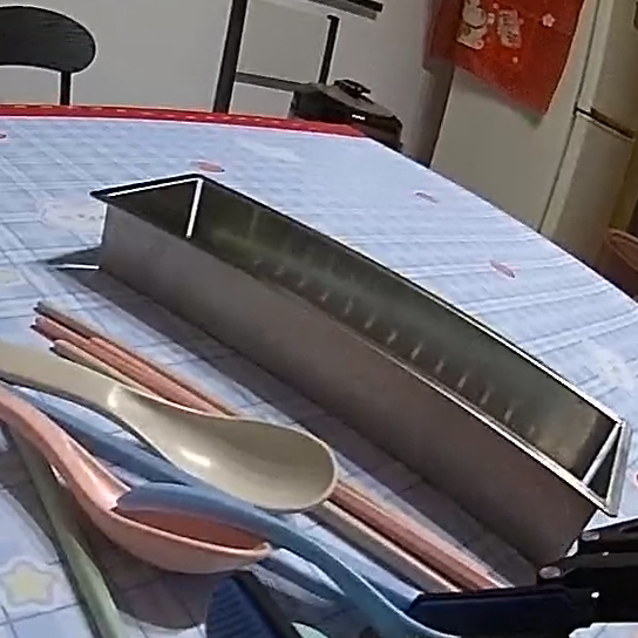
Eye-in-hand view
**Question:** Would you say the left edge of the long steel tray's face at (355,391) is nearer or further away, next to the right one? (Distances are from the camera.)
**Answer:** further away

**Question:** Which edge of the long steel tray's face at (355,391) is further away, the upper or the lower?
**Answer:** the lower edge

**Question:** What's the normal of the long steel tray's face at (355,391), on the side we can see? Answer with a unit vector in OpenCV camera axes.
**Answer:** (-0.49, 0.34, -0.80)

